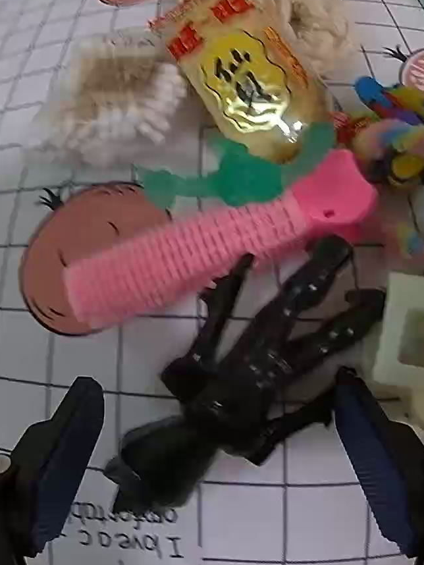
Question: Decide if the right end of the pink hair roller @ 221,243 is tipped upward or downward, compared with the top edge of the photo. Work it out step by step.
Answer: Ends: right 372,183; left 71,306
Result: Up.

